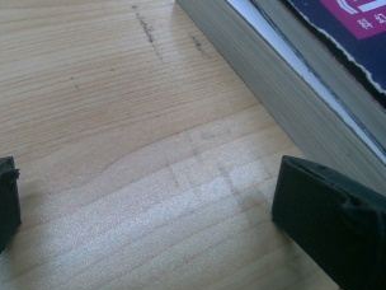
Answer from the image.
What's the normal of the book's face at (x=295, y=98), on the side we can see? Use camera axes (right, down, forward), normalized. x=-0.82, y=0.33, z=-0.47
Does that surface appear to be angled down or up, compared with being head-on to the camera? Down.
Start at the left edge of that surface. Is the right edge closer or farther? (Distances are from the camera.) Closer.
